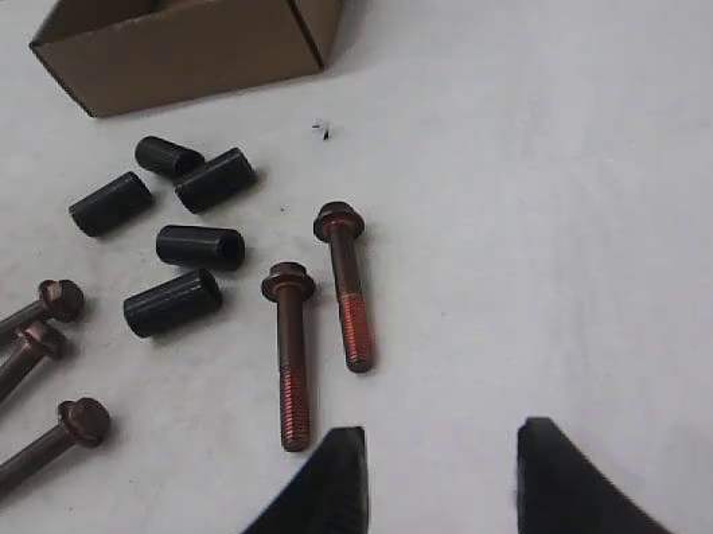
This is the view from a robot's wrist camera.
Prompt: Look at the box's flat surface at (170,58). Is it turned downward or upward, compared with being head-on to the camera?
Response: Downward

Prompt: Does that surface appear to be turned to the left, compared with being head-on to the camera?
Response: Yes

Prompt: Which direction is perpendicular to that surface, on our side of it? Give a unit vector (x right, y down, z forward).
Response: [-0.13, 0.77, -0.62]

